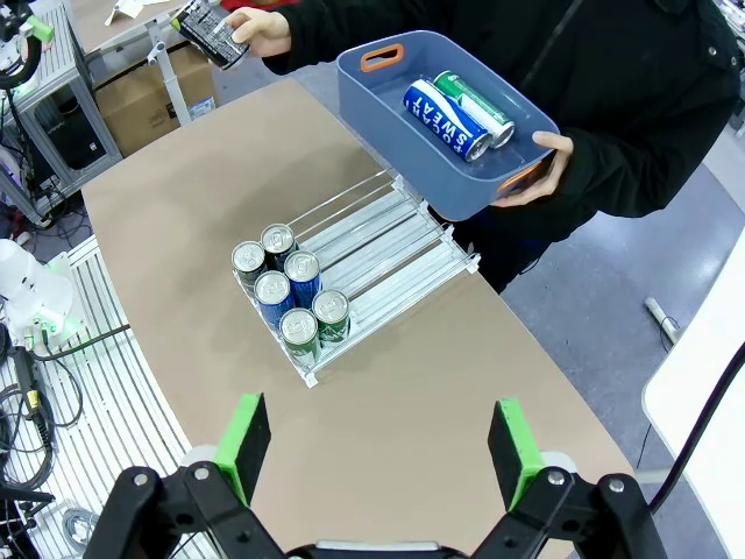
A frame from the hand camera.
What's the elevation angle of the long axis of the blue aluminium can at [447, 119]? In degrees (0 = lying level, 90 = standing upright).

2 deg

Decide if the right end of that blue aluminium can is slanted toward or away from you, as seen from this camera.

Toward

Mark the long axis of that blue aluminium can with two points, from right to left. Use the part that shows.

[484, 152] and [409, 87]

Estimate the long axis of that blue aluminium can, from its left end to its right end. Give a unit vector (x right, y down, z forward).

x=0.64, y=0.73, z=-0.24

